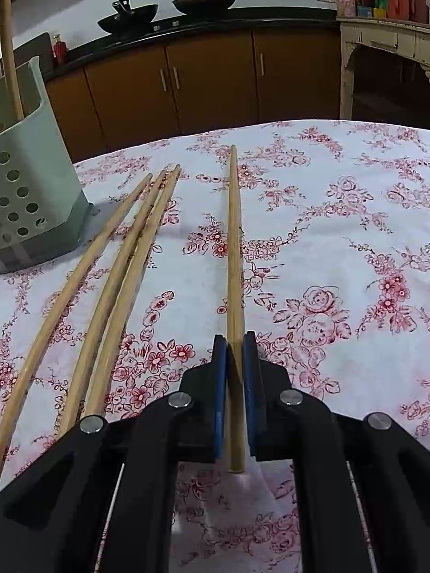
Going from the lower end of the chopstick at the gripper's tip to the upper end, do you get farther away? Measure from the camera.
Yes
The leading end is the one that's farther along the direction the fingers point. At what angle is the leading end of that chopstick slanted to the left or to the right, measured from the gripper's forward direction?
1 deg to the left
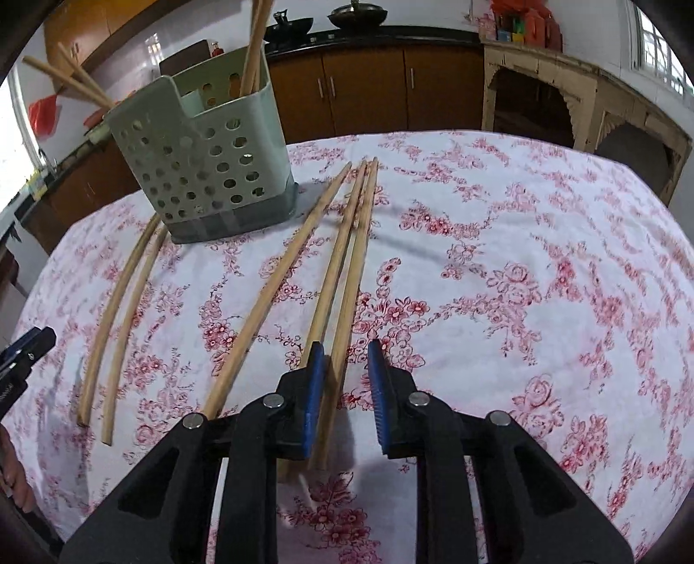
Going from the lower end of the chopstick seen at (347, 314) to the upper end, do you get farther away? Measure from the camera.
Yes
